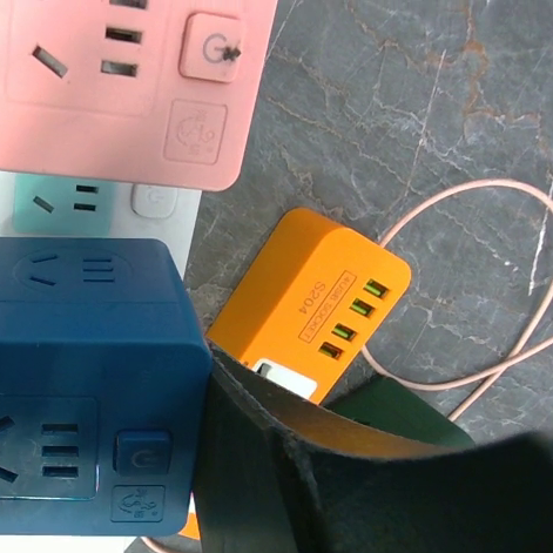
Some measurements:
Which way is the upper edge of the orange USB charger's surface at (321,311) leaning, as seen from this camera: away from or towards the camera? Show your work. Normal (right, down, forward): [0.48, 0.36, -0.80]
Result: Towards the camera
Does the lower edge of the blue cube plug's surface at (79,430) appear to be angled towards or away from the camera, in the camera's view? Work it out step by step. Normal (right, down, forward): [0.33, 0.36, -0.87]
Result: Away from the camera
